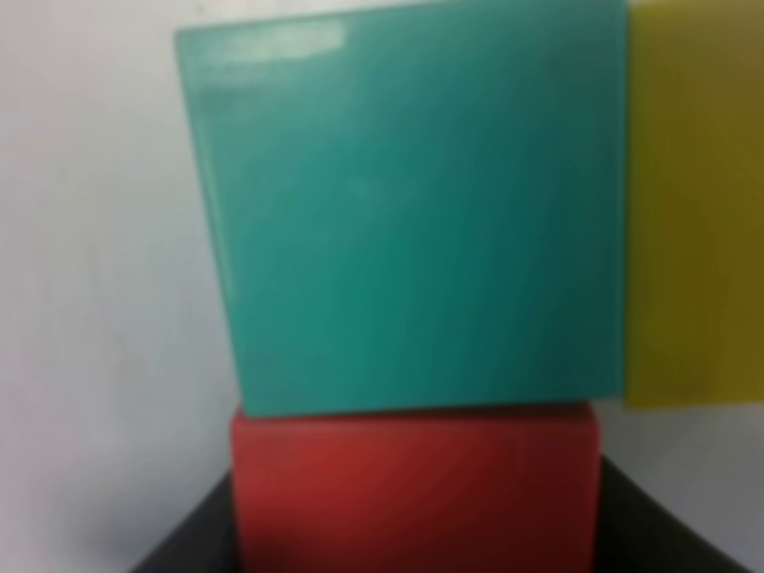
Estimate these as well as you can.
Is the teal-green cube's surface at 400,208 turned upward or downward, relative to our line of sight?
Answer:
Down.
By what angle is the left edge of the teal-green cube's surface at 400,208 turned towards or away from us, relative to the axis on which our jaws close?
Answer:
Away by 1 degree.
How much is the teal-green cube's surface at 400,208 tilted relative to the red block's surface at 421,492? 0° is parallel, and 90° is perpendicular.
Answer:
1 degree.
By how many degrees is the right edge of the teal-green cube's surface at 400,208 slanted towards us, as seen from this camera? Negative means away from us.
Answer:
-2
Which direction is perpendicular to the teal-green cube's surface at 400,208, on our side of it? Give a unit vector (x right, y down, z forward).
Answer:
[0.02, 0.33, -0.94]
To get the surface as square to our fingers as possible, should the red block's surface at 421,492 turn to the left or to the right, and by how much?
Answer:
Turn it right by 2 degrees.
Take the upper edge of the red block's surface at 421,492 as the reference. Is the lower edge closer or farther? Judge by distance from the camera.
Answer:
Farther.
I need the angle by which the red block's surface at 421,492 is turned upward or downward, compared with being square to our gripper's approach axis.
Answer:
Up by 3 degrees.
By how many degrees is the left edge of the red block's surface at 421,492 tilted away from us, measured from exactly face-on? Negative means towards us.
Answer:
-3
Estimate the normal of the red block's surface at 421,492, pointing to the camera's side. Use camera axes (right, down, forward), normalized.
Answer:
[-0.01, 0.33, -0.94]
